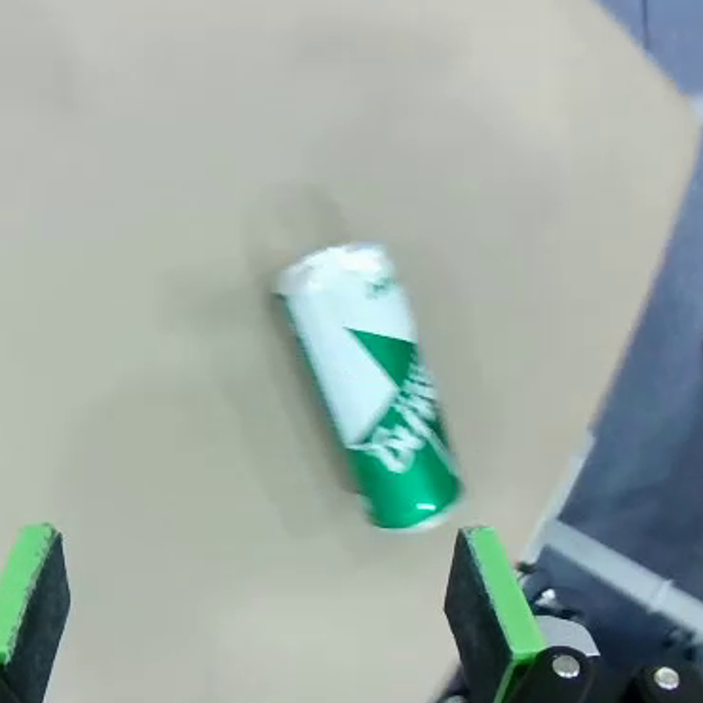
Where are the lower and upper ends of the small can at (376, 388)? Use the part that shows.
(428, 527) and (322, 249)
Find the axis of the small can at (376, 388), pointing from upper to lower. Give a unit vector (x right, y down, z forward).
(0.36, 0.92, 0.18)
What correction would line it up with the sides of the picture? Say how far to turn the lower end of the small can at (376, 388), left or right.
Turn it left by 21 degrees
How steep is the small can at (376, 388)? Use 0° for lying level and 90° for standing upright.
6 degrees
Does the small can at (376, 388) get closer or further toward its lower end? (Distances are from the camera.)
Further
